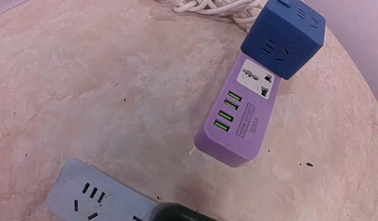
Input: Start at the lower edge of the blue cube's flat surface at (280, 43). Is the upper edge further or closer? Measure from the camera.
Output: closer
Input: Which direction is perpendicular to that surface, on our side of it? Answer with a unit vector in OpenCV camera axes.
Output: x=-0.50, y=0.74, z=-0.46
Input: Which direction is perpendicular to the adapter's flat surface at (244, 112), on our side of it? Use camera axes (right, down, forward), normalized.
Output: x=0.19, y=-0.43, z=-0.88
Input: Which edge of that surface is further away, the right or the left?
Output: the right edge
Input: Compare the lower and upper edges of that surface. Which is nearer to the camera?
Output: the lower edge
